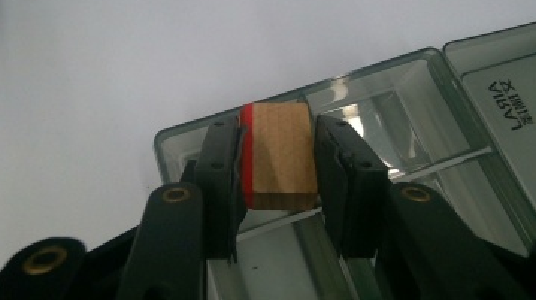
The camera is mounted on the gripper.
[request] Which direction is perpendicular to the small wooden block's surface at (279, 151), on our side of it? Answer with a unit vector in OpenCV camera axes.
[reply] x=0.04, y=-0.44, z=-0.90
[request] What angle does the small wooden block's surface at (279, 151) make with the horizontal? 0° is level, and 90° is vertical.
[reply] 14 deg.
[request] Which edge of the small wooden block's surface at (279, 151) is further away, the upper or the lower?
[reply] Upper.
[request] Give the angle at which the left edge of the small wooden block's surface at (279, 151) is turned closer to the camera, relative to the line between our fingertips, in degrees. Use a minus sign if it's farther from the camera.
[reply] -1
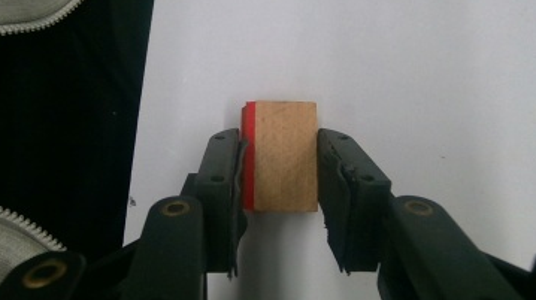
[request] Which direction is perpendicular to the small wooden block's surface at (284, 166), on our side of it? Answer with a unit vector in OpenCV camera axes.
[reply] x=0.08, y=-0.24, z=-0.97
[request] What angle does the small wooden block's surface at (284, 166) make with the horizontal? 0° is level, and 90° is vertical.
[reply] 9 deg.
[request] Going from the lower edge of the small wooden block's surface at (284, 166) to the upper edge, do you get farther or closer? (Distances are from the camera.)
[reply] Farther.
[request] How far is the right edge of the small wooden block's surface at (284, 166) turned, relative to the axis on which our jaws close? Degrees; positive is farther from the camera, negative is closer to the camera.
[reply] 1
